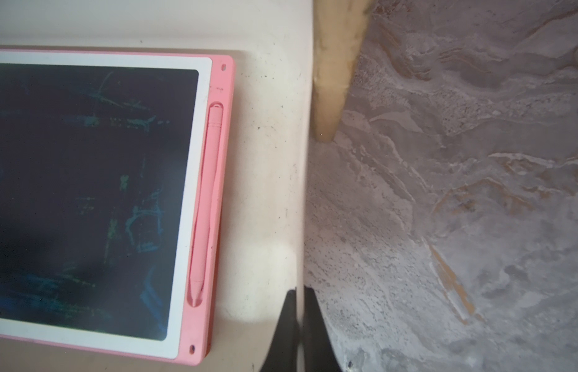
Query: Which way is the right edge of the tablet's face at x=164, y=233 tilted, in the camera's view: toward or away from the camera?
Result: Toward the camera.
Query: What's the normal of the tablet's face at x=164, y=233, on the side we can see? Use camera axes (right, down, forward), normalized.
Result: x=-0.11, y=-0.13, z=-0.99
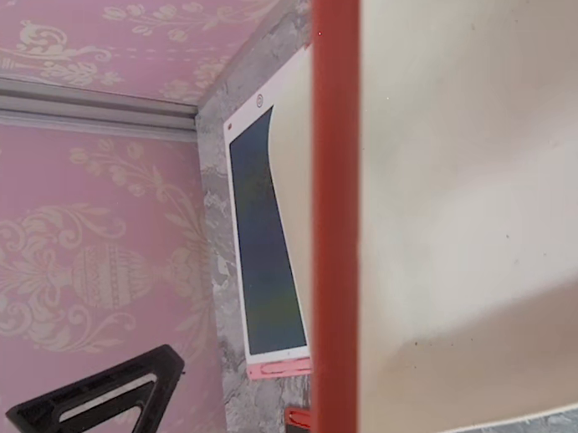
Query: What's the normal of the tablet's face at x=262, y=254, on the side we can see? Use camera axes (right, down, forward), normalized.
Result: x=-0.85, y=-0.02, z=-0.52
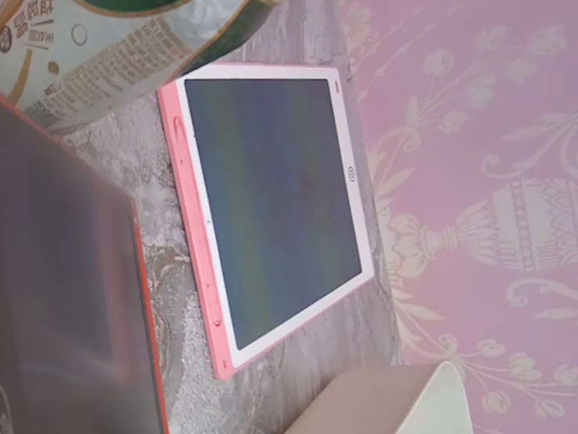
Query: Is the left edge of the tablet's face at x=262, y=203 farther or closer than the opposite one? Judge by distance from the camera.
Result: Closer.
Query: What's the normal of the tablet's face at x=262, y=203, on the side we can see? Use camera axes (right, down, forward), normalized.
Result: x=0.90, y=-0.18, z=-0.41
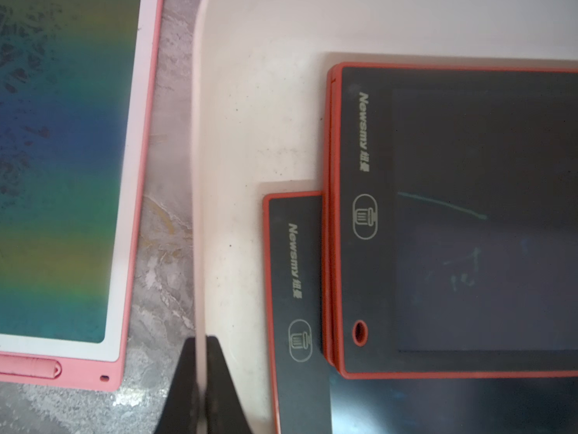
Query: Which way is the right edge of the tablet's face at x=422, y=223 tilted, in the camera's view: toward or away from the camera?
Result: Away from the camera.
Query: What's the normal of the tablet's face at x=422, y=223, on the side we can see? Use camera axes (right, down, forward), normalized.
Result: x=0.34, y=0.01, z=-0.94
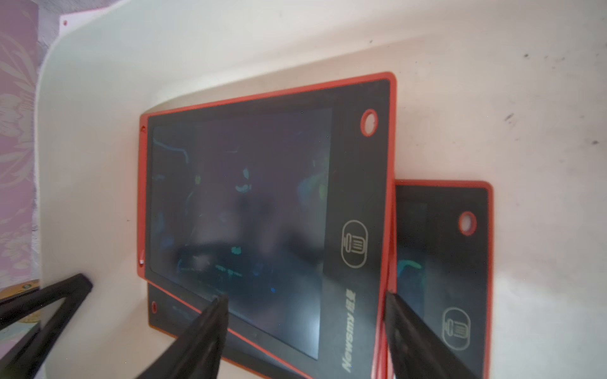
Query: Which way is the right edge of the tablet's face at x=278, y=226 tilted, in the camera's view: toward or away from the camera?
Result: Toward the camera.
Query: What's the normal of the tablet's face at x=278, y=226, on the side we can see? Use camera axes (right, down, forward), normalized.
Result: x=-0.49, y=0.02, z=-0.87
